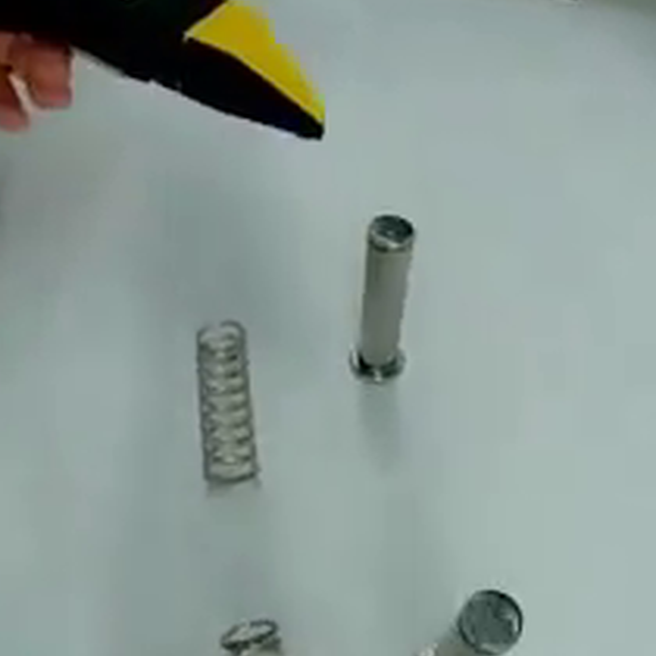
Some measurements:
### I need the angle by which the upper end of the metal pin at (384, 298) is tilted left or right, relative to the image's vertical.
6° right

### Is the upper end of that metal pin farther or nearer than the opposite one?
nearer

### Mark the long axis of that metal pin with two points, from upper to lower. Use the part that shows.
(392, 216) and (375, 380)

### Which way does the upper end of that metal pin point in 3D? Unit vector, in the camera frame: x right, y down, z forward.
(-0.01, -0.62, -0.78)

